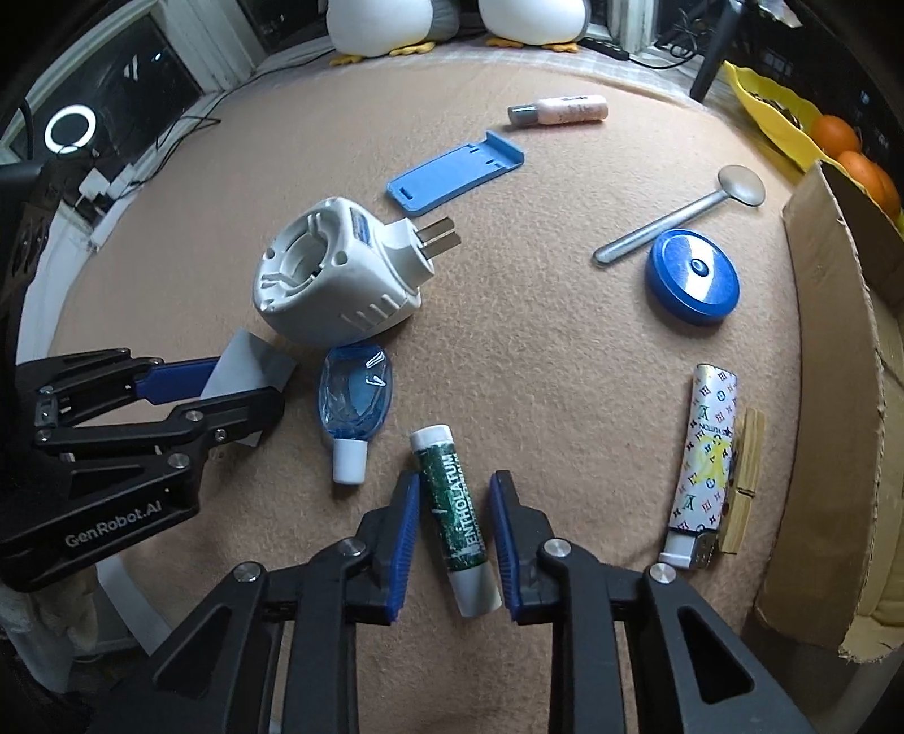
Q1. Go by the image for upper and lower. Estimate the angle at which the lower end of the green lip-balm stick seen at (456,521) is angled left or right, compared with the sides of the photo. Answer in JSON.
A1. {"direction": "right", "degrees": 17}

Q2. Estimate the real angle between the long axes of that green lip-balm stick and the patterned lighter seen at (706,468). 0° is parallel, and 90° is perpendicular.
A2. 35°

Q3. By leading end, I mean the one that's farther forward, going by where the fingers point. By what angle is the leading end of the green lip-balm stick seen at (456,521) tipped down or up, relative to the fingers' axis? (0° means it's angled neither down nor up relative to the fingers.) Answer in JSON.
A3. {"direction": "up", "degrees": 56}

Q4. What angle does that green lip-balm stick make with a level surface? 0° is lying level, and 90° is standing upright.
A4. 0°

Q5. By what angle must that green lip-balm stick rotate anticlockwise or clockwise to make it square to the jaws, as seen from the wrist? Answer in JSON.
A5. {"turn": "clockwise", "degrees": 20}

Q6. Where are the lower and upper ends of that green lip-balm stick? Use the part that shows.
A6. (486,614) and (427,426)

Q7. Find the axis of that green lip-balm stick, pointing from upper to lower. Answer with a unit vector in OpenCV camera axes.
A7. [0.29, 0.88, -0.38]

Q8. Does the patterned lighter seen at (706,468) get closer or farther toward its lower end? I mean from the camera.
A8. Closer

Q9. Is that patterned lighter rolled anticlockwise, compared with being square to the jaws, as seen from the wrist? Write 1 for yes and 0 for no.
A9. 0

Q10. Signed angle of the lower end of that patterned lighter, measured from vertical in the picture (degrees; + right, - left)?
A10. -10

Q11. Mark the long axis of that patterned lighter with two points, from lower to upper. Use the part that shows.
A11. (681,569) and (717,365)

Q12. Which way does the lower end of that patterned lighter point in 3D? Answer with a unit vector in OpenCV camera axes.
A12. [-0.30, 0.91, -0.27]

